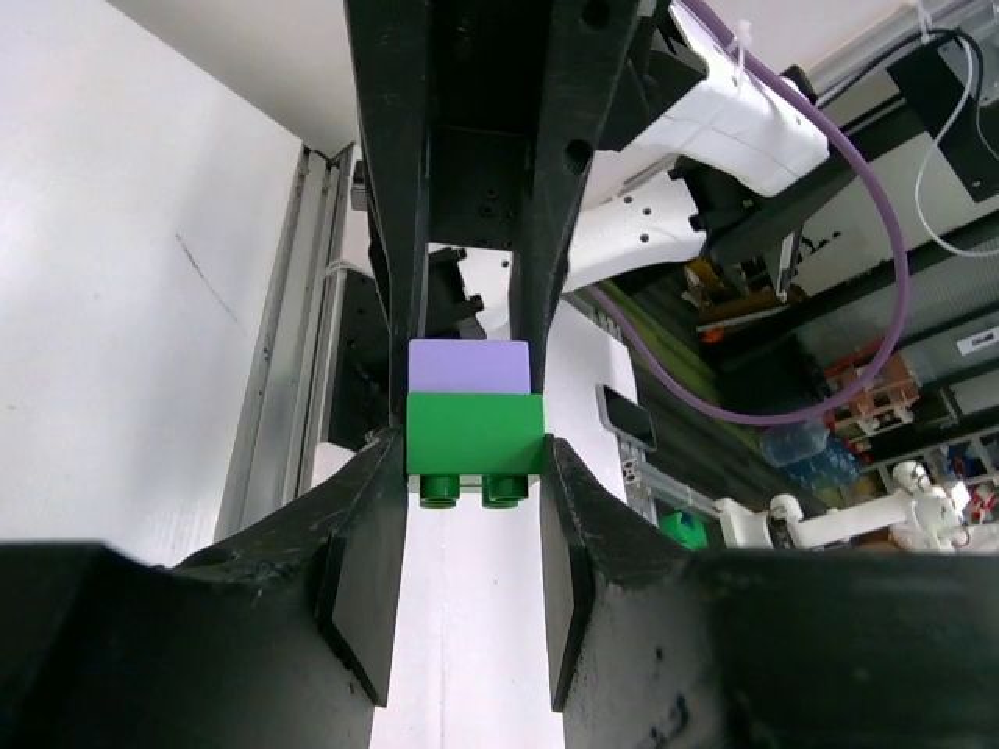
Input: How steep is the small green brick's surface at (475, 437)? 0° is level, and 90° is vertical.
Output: 40 degrees.
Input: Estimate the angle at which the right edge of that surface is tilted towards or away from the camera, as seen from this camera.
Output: 8 degrees away from the camera.
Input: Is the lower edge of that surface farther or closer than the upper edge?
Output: Closer.
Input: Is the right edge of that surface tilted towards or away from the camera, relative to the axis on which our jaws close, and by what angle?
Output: 10 degrees away from the camera.
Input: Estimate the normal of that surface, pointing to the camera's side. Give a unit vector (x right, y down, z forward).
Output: (0.17, -0.34, -0.93)
